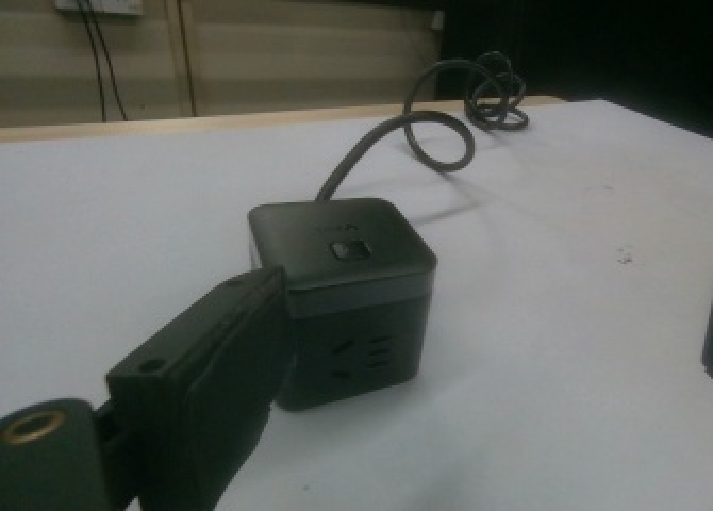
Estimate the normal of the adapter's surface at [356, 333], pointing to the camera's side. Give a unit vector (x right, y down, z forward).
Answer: (0.27, 0.54, -0.80)
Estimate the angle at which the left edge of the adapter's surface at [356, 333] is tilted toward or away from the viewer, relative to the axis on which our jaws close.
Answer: toward by 25°
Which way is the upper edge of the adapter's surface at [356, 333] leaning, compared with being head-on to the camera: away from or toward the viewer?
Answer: toward
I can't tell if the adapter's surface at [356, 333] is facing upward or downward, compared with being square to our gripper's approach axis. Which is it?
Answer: down
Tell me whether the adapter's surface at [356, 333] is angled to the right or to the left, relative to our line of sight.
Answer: right
